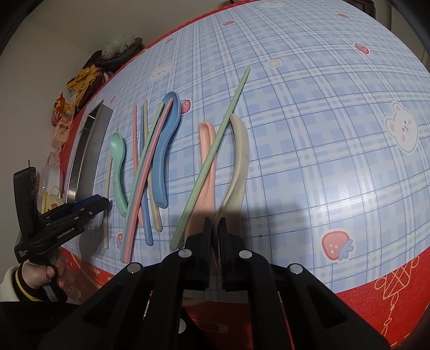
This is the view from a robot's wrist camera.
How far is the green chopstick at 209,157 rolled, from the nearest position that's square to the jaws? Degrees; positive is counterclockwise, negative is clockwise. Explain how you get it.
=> Ends: upper 249,67; lower 172,250
Axis, lower to upper (right, down, forward): (0.37, -0.91, 0.18)
Fingers: (-0.01, -0.23, 0.97)
Result: -23
